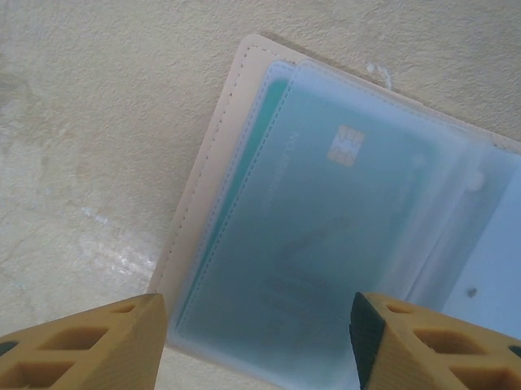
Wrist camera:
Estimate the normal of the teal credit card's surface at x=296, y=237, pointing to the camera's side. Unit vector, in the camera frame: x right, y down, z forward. (-0.11, 0.11, -0.99)
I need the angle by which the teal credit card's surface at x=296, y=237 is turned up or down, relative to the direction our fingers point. 21° up.
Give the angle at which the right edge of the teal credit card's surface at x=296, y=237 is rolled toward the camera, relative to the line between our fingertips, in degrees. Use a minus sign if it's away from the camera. 6
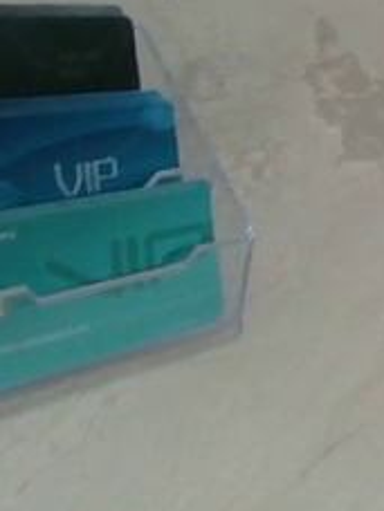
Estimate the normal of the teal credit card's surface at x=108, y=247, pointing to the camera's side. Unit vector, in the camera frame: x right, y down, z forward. (0.49, -0.01, -0.87)
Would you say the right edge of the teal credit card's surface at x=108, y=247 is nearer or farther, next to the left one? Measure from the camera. Farther.
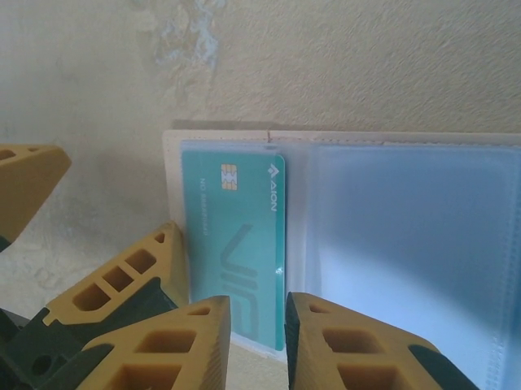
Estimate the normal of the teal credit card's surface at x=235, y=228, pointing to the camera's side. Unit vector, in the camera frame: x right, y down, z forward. (-0.52, 0.14, -0.84)
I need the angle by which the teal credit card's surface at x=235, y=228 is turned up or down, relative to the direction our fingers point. 18° up.
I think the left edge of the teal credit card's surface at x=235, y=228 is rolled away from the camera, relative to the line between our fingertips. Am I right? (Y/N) Y
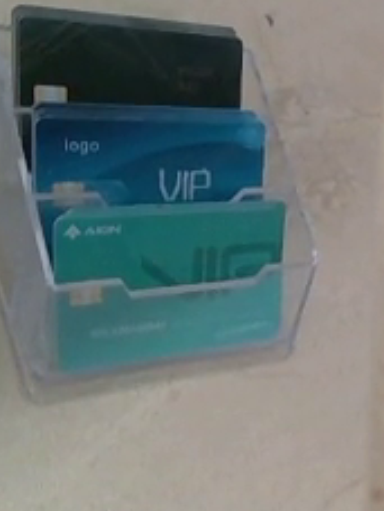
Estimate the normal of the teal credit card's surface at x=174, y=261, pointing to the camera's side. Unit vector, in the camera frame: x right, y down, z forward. (0.44, 0.05, -0.90)
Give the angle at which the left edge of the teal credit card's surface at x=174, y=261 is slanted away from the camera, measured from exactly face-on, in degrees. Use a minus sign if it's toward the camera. -25
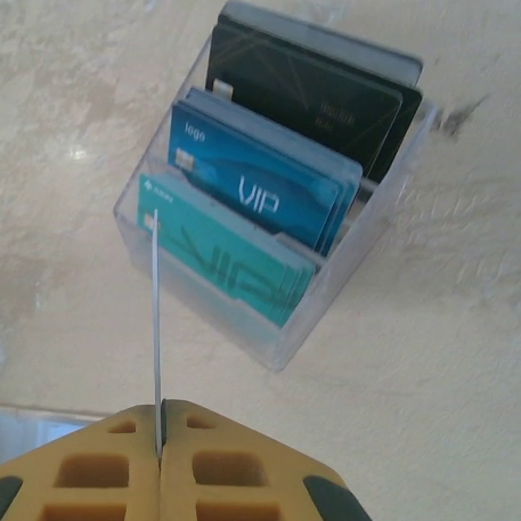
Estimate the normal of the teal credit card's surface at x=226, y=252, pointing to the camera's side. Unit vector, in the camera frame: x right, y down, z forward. (-0.54, 0.41, -0.74)
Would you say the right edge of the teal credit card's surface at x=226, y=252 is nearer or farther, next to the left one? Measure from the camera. Nearer.
